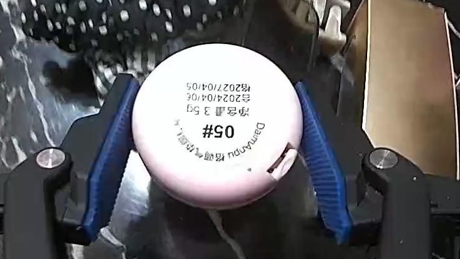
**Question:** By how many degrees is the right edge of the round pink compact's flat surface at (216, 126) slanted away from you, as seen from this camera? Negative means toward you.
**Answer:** 2

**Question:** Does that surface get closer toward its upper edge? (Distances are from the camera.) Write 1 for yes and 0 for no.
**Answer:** 0

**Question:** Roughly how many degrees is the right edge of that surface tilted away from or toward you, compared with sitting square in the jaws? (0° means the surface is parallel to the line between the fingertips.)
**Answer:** 1° away from me

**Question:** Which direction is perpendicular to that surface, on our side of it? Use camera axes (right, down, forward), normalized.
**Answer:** (0.07, -0.30, -0.95)

